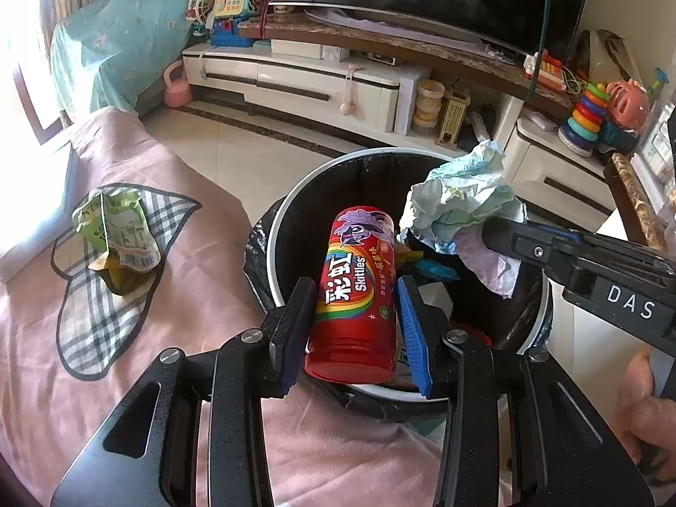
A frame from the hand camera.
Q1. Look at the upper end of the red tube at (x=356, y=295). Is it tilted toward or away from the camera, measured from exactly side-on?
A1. Away.

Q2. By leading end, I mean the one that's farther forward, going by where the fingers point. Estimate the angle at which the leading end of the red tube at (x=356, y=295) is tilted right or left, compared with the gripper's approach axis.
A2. Right by 3°.

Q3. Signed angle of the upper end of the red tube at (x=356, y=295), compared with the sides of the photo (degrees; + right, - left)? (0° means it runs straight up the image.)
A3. 3

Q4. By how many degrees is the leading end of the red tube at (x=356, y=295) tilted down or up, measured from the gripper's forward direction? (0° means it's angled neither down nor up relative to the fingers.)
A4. Up by 27°.

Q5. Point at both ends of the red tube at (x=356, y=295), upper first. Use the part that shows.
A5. (x=360, y=206) and (x=351, y=383)

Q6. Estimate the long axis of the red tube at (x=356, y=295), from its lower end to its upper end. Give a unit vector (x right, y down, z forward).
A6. [0.08, -0.77, 0.63]

